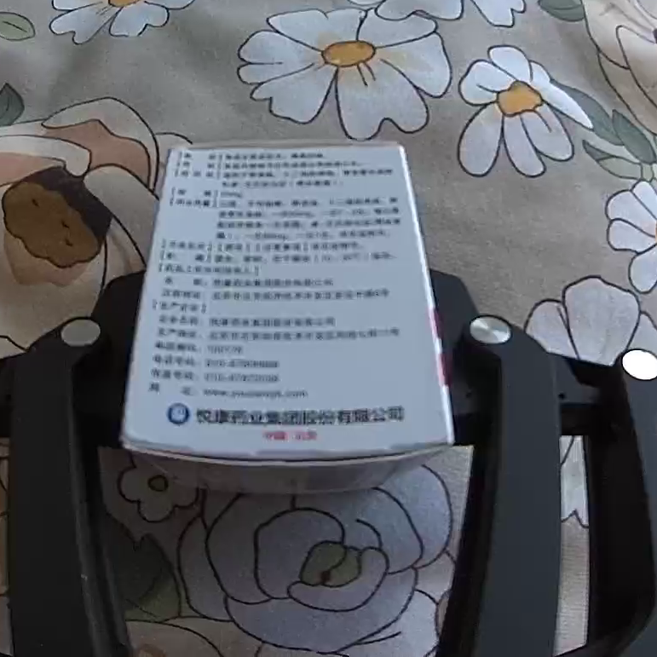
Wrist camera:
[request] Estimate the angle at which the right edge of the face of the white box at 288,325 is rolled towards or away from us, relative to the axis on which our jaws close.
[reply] Towards by 3°
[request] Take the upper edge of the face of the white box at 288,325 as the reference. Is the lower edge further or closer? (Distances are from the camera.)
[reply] Closer
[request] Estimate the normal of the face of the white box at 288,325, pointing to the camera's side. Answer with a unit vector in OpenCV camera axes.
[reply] [0.03, -0.43, -0.90]
